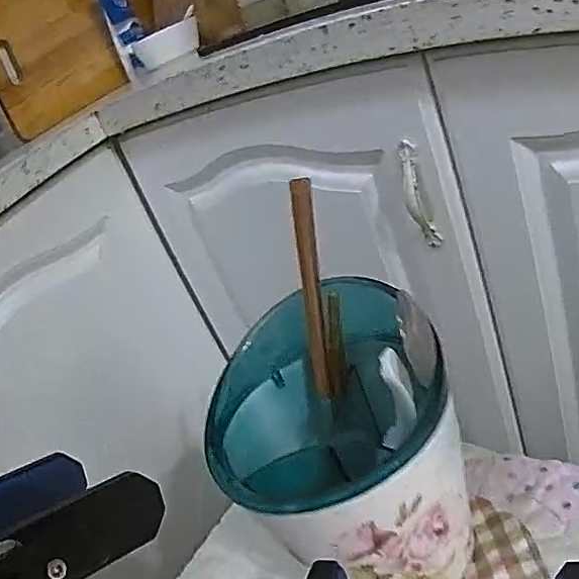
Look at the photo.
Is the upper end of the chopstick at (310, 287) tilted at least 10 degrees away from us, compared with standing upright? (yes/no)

Yes.

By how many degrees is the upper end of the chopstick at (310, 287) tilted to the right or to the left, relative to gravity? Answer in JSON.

{"direction": "right", "degrees": 18}

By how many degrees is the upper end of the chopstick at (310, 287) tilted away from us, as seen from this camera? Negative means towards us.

-8

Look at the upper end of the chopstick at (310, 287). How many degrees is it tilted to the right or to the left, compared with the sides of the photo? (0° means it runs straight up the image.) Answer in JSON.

{"direction": "left", "degrees": 6}

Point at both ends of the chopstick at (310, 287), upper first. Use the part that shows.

(299, 177) and (324, 398)

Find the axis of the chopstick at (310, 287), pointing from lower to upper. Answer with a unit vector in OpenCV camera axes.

(-0.13, -0.98, -0.13)

